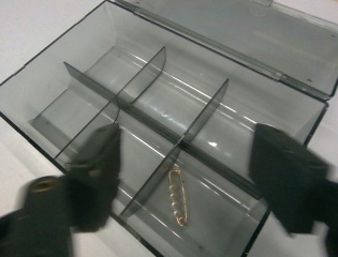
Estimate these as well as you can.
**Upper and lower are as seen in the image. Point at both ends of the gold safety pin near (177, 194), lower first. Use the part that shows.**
(182, 225) and (173, 164)

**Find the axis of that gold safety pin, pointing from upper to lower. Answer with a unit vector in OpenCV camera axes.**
[0.13, 0.90, -0.41]

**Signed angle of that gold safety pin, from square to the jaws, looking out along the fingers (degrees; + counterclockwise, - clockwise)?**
9

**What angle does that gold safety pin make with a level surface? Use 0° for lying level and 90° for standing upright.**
2°

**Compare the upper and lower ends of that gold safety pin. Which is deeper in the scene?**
Upper

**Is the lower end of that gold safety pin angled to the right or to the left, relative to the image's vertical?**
Right

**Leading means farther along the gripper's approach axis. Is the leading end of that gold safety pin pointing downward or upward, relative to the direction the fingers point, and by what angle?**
47° up

